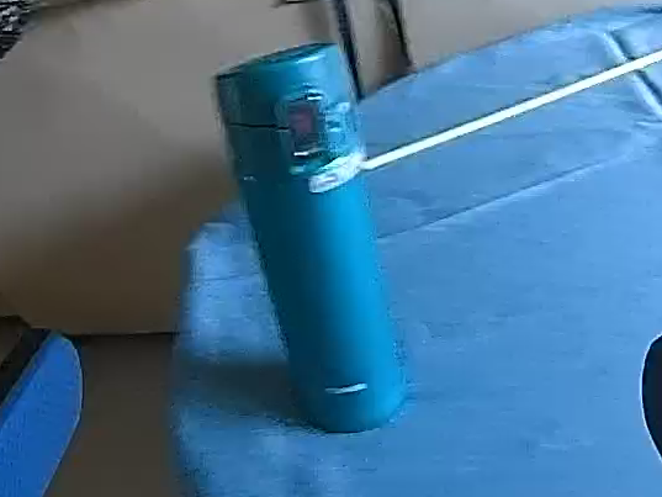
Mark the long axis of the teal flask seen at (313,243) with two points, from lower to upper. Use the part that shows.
(355,433) and (273,52)
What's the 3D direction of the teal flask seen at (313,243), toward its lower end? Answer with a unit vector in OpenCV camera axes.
x=0.16, y=0.78, z=0.60
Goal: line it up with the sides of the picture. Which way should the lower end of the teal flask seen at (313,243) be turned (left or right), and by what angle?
Turn it 12° left.
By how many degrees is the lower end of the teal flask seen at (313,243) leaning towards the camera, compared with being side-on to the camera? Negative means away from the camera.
-39
